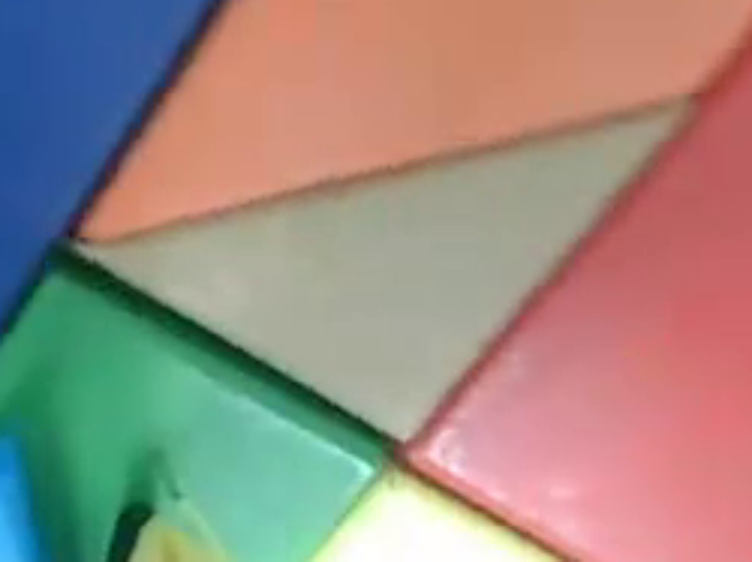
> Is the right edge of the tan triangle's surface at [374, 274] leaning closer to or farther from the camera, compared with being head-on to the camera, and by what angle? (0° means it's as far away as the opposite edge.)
Farther from the camera by 18 degrees.
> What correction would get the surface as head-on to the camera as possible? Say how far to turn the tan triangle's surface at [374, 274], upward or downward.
Turn it upward by 24 degrees.
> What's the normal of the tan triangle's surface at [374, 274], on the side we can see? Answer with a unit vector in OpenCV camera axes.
[0.28, 0.39, -0.88]
